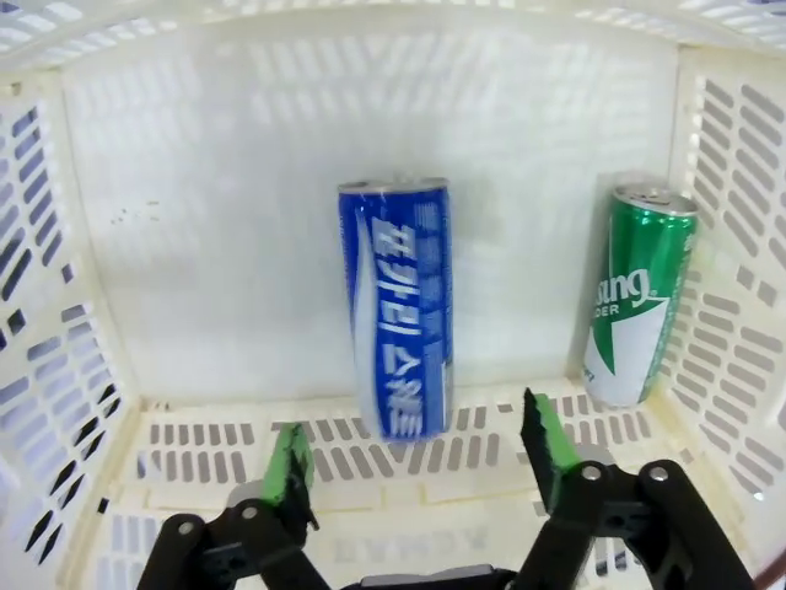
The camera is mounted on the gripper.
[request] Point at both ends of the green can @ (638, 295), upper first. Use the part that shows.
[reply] (654, 185) and (612, 404)
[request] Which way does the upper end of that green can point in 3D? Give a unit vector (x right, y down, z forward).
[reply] (-0.06, -0.90, -0.43)
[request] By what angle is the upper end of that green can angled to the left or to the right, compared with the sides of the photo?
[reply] 11 degrees to the right
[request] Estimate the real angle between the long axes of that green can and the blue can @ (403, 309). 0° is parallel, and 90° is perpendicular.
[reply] 2 degrees
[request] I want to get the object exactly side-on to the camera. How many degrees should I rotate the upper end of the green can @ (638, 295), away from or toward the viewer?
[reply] Turn it 25 degrees away from the viewer
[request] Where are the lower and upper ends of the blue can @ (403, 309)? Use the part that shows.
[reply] (409, 439) and (396, 179)
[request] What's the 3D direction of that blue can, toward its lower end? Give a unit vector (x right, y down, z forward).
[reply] (0.05, 0.91, 0.40)
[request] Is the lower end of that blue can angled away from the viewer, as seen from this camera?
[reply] Yes
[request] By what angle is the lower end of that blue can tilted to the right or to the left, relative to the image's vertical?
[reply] 3 degrees to the right
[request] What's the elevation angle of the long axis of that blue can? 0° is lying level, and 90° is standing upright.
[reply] 5 degrees
